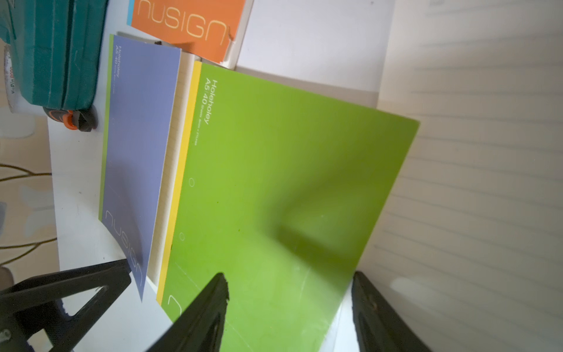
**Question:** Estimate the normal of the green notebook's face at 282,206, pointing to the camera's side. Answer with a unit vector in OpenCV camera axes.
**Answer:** (-0.47, 0.10, -0.88)

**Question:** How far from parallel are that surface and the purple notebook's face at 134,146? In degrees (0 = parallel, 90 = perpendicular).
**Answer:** 5°

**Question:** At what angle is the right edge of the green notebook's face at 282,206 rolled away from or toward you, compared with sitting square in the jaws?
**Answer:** toward me by 27°

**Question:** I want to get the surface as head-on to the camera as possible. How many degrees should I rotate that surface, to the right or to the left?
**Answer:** turn it to the right by 29°

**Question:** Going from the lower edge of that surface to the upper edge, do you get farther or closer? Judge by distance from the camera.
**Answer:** closer

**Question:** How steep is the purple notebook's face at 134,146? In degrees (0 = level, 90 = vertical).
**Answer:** 4°

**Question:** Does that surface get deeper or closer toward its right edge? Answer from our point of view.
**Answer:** closer

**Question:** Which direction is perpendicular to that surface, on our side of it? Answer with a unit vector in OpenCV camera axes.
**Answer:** (-0.53, 0.06, -0.85)

